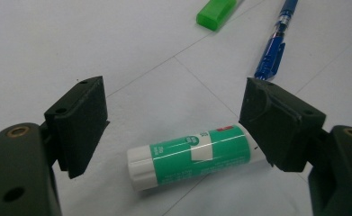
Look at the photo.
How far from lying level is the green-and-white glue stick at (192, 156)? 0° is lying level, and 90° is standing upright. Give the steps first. Ends: left (129, 172); right (258, 138)
Axis, right to left (right, down, forward): (-0.96, 0.22, -0.17)
Up: (0.06, -0.45, -0.89)
Result: 0 degrees
